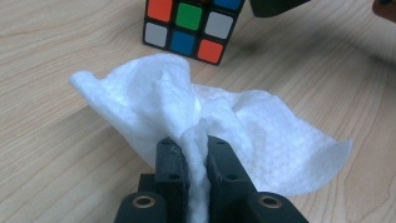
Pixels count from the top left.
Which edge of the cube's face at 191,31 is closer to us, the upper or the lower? The upper edge
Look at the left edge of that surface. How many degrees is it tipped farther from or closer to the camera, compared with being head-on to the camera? Farther from the camera by 15°
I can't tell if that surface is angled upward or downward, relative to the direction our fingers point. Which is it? Downward
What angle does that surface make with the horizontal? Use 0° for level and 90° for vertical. 89°
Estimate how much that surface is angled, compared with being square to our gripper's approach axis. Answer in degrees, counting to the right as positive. -20
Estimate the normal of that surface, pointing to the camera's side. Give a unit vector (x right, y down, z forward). [-0.22, 0.65, -0.72]
